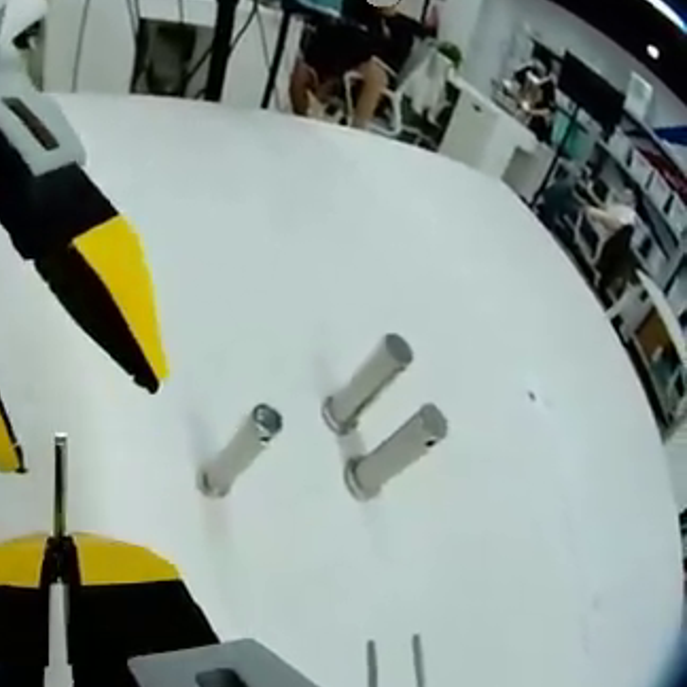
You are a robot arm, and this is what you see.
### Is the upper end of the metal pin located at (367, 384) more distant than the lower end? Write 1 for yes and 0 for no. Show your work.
Ends: upper (404, 341); lower (328, 425)
Axis, lower to upper (right, down, forward): [0.50, -0.62, -0.60]
Result: 0

